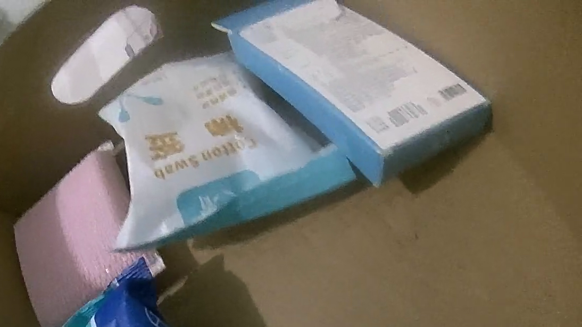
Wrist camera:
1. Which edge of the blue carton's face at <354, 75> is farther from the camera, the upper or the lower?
the upper edge
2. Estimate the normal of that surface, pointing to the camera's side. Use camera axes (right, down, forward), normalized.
(-0.05, -0.67, -0.74)
